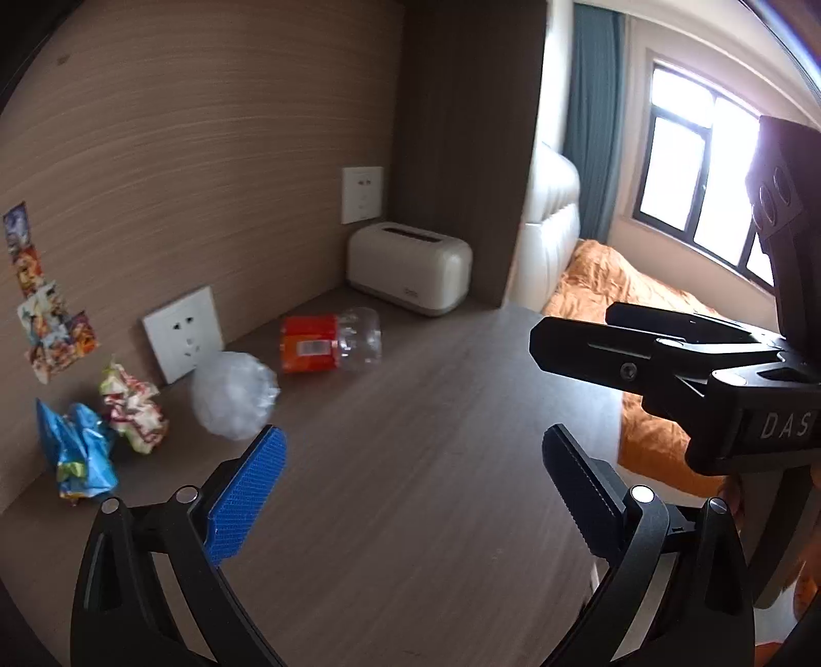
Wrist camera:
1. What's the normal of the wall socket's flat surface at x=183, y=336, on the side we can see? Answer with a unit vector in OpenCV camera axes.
(0.85, 0.33, -0.41)
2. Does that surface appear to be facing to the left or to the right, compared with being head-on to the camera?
Right.
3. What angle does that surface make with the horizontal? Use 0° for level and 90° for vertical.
89 deg.
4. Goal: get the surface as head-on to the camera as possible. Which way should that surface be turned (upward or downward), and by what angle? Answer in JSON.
{"turn": "up", "degrees": 21}
